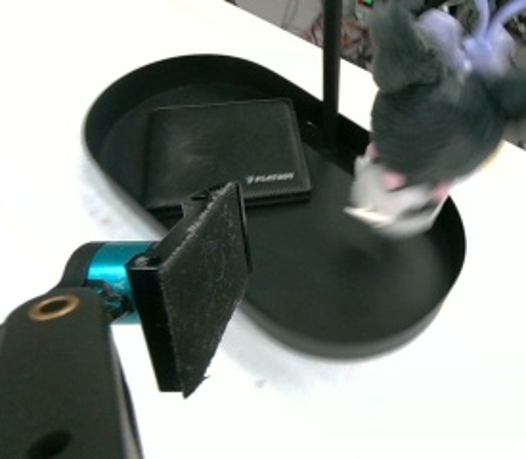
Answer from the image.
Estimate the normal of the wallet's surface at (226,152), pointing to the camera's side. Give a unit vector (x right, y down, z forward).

[-0.08, -0.54, -0.84]

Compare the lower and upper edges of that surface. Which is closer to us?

Lower

